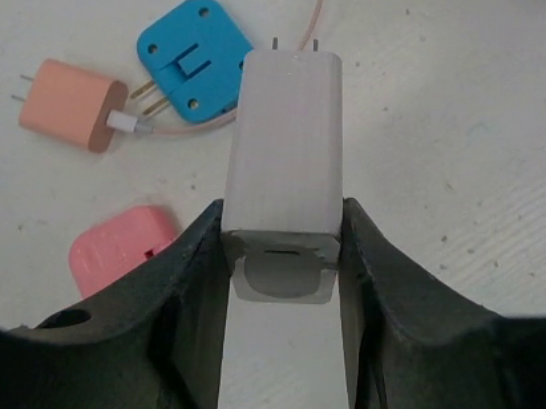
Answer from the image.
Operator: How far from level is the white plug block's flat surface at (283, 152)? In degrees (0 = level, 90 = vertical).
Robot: 20 degrees
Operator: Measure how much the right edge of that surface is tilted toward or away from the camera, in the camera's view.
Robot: Toward by 3 degrees
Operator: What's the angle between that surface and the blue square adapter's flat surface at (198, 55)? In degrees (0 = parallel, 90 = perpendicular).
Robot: 21 degrees
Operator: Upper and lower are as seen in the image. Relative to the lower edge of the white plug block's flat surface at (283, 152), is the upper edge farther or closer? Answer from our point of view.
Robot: Farther
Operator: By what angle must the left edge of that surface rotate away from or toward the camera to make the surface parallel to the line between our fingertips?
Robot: 0 degrees
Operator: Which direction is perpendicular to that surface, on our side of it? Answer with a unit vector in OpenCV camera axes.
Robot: x=-0.06, y=-0.33, z=-0.94
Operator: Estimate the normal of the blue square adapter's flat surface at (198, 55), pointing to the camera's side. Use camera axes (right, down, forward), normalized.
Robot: x=-0.10, y=0.03, z=-0.99
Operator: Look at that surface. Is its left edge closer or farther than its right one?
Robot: Farther
